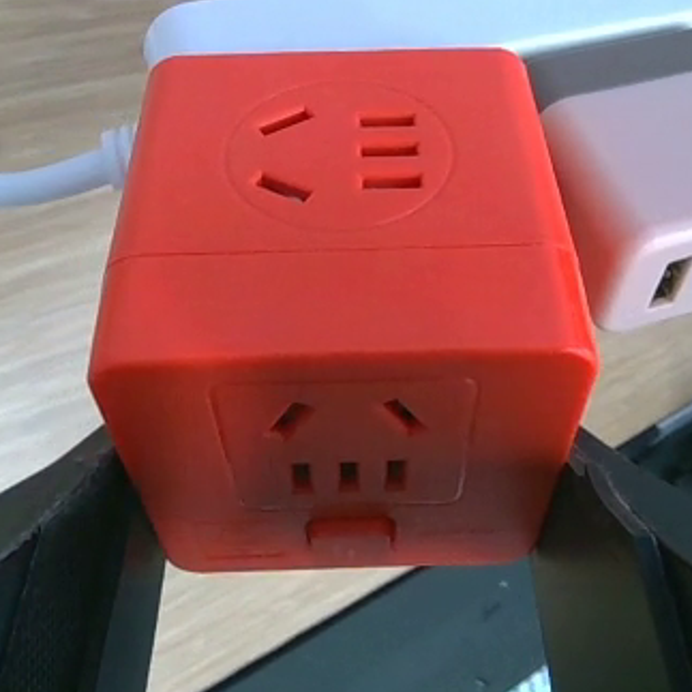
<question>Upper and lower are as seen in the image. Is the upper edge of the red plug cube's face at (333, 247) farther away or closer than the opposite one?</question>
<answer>Farther away.</answer>
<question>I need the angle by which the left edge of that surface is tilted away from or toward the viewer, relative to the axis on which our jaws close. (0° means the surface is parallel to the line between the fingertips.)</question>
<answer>Away by 1°.</answer>
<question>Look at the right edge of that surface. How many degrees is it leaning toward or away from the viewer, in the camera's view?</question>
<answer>Toward by 3°.</answer>
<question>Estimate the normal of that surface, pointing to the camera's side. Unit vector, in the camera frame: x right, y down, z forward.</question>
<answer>x=-0.03, y=-0.57, z=-0.82</answer>
